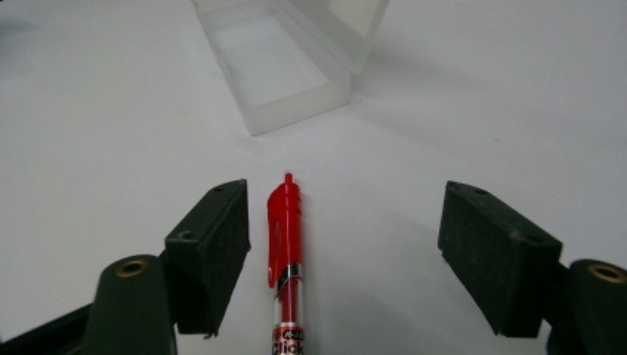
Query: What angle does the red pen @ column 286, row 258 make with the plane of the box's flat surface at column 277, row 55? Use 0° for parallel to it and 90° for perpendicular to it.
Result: 0°
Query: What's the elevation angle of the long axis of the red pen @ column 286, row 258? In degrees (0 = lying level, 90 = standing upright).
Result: 0°
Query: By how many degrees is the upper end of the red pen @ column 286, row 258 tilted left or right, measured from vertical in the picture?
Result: Left by 3°
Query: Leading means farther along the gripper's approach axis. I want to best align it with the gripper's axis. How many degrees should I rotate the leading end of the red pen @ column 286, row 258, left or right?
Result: Turn it right by 7°
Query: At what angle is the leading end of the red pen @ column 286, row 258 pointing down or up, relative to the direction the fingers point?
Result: Up by 30°
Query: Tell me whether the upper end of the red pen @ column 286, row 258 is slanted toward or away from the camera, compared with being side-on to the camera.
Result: Away
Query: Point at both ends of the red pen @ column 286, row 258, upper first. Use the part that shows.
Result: column 282, row 173 and column 291, row 353
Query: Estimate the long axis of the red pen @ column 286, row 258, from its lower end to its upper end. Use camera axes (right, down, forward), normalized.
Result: x=-0.10, y=-0.74, z=0.66
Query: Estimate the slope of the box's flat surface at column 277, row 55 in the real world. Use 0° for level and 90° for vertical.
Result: 0°
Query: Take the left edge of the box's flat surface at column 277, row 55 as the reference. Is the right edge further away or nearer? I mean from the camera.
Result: Nearer
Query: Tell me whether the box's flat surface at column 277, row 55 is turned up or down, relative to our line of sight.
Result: Up
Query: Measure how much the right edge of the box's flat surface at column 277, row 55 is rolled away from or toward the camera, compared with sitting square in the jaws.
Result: Toward by 6°
